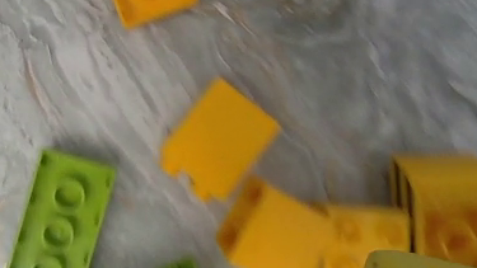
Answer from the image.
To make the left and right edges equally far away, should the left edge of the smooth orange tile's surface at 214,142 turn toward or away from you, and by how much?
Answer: turn it 8° away from me
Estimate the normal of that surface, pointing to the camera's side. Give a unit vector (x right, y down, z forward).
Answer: [0.19, 0.05, -0.98]
